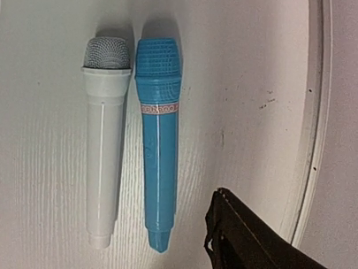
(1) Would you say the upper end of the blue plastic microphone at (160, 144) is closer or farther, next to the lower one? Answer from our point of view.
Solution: closer
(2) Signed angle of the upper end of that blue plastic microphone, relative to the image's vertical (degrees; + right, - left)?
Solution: -1
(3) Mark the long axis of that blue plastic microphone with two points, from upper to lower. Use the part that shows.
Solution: (156, 35) and (159, 252)
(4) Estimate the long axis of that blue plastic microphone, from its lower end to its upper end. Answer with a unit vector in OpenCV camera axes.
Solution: [-0.02, -0.95, -0.31]
